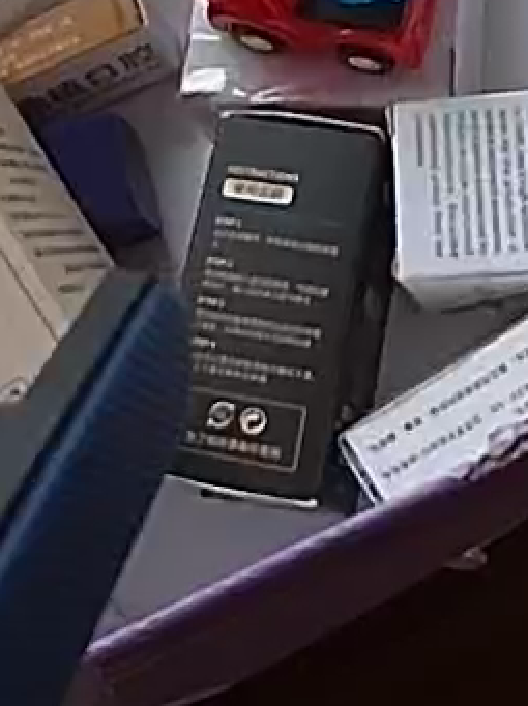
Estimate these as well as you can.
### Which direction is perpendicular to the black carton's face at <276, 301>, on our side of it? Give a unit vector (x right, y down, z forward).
x=-0.26, y=-0.18, z=-0.95

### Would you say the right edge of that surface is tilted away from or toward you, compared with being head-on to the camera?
toward

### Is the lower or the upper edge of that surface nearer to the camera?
lower

